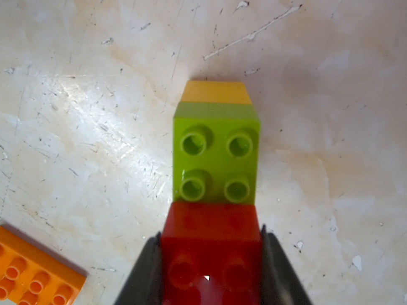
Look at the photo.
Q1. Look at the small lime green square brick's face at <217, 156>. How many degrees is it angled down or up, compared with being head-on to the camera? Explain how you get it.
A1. Normal (right, down, forward): x=-0.03, y=0.28, z=-0.96
Result: 17° down

